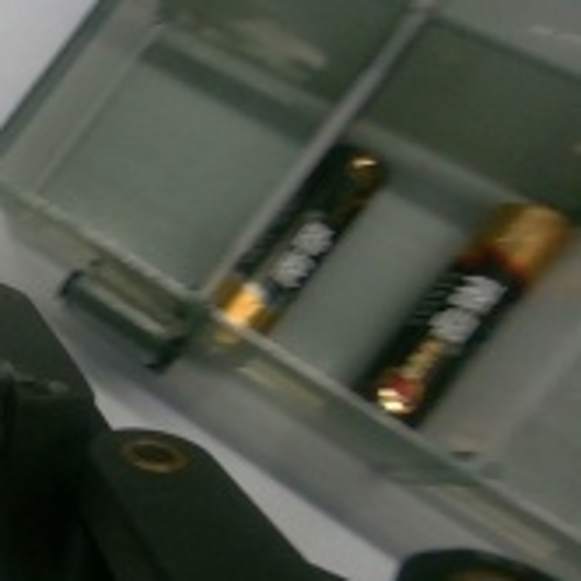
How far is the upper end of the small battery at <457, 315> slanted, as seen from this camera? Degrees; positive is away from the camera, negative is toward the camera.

20

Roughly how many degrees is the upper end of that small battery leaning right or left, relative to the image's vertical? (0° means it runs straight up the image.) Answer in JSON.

{"direction": "right", "degrees": 39}

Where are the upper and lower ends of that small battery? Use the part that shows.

<545, 209> and <381, 409>

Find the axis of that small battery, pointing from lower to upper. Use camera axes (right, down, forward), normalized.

x=0.53, y=-0.80, z=0.28

